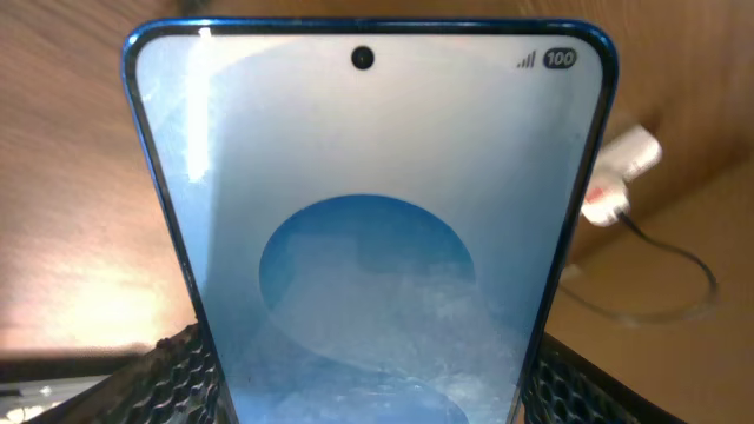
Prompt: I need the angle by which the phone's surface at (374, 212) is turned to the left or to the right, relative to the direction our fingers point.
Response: 3° left

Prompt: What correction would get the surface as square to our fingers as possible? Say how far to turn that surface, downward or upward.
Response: turn it 1° up

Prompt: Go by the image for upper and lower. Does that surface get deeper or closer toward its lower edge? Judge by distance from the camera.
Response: deeper

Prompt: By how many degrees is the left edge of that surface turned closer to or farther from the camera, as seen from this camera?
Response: 4° farther

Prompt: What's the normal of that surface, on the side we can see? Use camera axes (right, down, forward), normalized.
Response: (-0.06, 0.46, -0.89)

